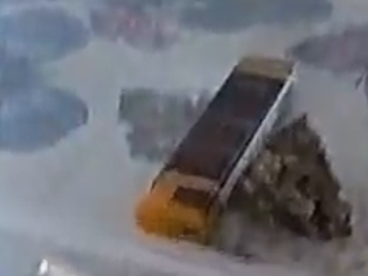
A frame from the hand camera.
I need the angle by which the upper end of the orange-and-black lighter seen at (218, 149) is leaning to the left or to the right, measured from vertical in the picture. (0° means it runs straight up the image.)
right by 33 degrees
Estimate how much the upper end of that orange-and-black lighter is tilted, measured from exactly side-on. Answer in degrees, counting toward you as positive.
-44
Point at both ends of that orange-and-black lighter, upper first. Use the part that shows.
(278, 55) and (158, 242)
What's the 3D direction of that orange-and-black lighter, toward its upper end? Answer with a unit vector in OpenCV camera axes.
x=0.42, y=-0.60, z=0.68
